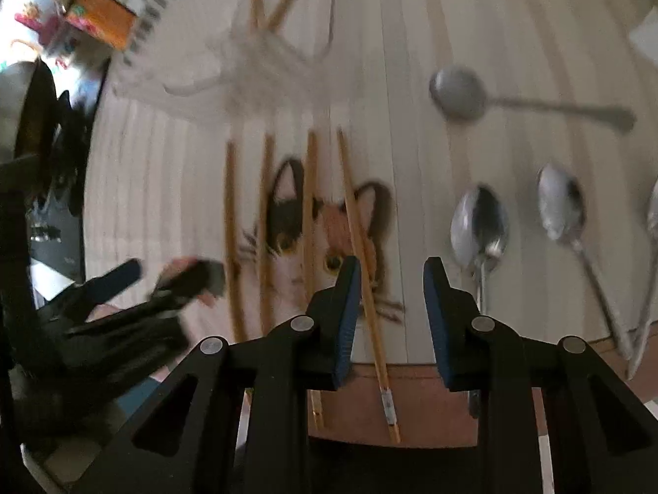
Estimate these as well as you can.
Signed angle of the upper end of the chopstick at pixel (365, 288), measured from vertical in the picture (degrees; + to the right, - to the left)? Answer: -10
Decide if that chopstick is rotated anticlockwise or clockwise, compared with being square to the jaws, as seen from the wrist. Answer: Anticlockwise
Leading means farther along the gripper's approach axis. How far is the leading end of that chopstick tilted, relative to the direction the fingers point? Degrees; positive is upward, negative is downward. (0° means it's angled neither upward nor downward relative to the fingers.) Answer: 65
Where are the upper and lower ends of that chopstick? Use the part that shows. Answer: (341, 127) and (399, 443)
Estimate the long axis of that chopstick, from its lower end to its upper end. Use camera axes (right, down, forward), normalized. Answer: [-0.15, -0.99, 0.02]
